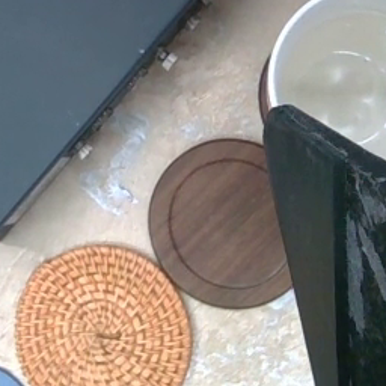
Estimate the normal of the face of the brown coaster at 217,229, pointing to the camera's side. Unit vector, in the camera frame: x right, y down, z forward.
x=-0.07, y=0.04, z=-1.00
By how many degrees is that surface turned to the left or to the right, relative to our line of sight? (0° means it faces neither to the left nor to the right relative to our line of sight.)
2° left
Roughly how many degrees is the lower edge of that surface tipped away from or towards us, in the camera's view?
5° away
